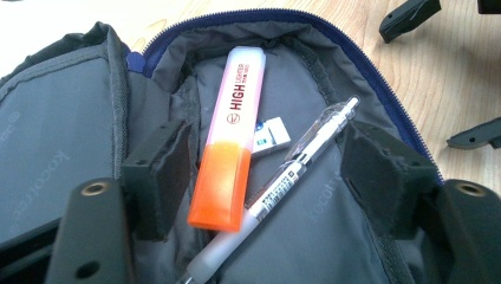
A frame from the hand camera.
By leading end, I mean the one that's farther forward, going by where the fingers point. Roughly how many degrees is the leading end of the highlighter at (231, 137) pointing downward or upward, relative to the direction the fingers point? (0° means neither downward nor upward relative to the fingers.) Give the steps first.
Ends: upper (248, 45); lower (213, 230)
Axis, lower to upper (right, down, forward): (0.12, -0.86, 0.50)
Fingers: (0.00, -0.30, 0.95)
Result: up by 42 degrees

